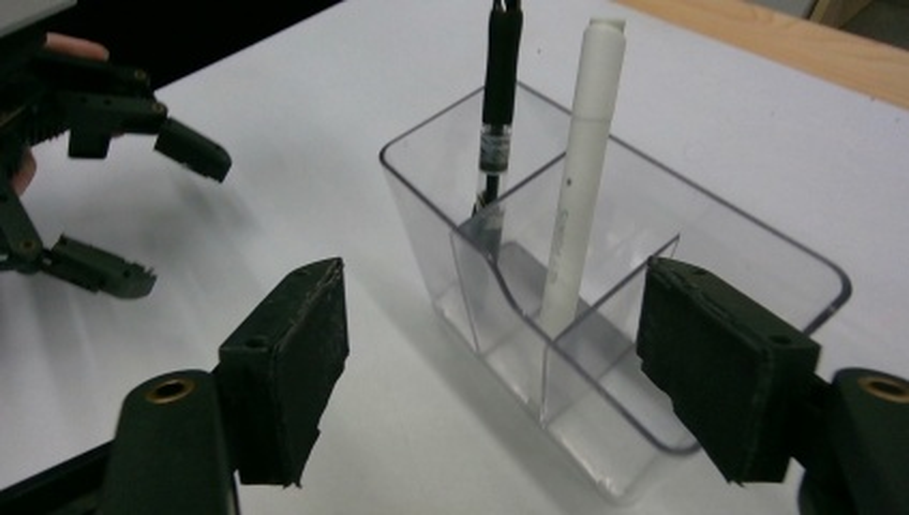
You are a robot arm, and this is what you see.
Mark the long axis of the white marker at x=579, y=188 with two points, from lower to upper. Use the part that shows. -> x=555, y=338 and x=605, y=19
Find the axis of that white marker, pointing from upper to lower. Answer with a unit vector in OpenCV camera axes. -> [-0.03, 0.89, 0.46]
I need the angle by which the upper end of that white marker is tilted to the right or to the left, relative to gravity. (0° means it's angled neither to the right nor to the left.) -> 3 deg to the right.
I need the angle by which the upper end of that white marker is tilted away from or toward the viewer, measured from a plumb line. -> 29 deg away from the viewer.
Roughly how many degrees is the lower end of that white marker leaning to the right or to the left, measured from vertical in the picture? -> 9 deg to the left.
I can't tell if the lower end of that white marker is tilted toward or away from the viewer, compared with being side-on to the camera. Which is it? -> Away from the viewer.
